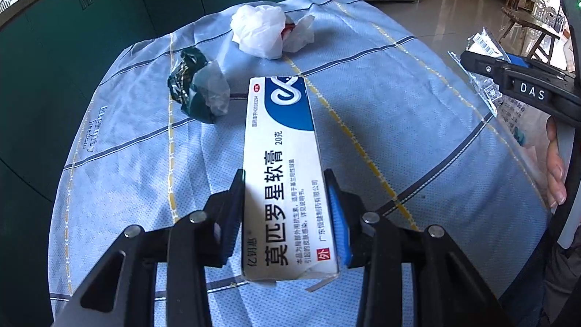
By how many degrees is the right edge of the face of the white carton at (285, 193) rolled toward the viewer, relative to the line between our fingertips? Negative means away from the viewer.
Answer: 3
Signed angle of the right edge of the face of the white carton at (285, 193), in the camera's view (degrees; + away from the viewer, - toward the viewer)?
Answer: -2
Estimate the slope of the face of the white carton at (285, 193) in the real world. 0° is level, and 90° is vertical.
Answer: 4 deg.
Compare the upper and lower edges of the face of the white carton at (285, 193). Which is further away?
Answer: Upper.
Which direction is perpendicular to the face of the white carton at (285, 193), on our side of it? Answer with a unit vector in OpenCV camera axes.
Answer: [-0.02, -0.54, -0.84]
